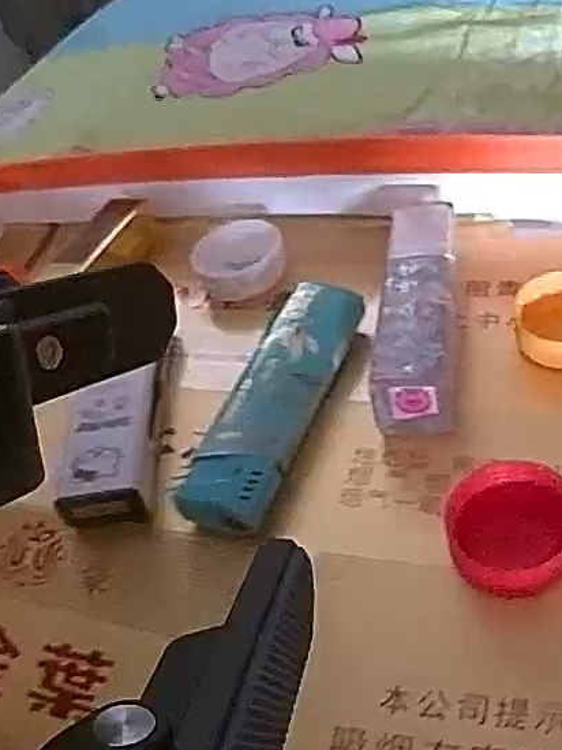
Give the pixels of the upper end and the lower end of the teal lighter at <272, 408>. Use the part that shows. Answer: <339, 282> and <207, 535>
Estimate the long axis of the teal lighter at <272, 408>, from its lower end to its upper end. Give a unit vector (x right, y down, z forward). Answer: x=0.39, y=-0.72, z=0.57
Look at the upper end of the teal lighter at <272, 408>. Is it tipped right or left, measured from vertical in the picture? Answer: right
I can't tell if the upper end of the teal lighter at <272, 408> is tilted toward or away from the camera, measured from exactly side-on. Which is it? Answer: away from the camera
